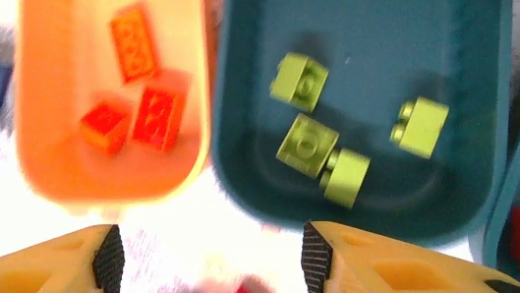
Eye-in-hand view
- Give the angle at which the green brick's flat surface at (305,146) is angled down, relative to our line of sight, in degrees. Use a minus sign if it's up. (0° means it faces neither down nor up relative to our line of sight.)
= -1
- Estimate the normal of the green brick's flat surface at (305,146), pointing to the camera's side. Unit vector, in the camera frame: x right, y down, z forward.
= (-0.22, -0.02, -0.98)
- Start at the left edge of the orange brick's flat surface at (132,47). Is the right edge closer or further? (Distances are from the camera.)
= Closer
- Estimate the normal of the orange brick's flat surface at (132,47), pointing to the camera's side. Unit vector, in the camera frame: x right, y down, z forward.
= (-0.12, 0.02, -0.99)
